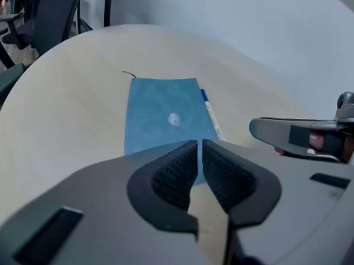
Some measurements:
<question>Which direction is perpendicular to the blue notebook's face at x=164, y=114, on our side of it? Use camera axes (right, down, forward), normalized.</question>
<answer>[0.15, -0.42, -0.89]</answer>
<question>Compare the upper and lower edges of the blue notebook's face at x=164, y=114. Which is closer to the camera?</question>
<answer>Lower</answer>
